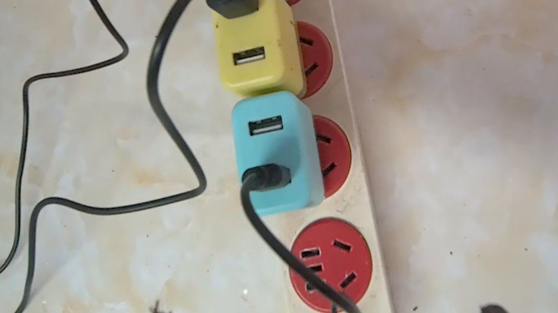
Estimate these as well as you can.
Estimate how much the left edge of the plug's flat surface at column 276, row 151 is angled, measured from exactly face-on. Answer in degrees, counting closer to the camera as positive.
-14

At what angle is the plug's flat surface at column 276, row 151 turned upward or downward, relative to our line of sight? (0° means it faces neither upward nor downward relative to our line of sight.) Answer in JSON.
{"direction": "up", "degrees": 7}

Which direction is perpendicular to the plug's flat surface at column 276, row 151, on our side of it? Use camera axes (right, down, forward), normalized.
x=-0.23, y=-0.11, z=-0.97

